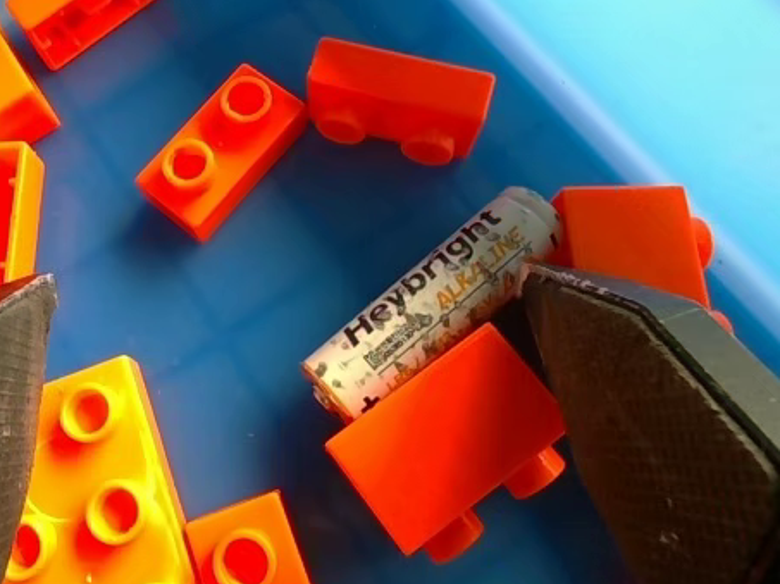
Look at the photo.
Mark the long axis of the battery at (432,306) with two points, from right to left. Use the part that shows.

(547,201) and (323,405)

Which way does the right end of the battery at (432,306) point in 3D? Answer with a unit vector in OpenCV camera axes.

x=0.72, y=-0.66, z=0.23

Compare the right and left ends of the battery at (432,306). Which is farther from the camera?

right

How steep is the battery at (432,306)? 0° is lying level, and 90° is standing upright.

2 deg

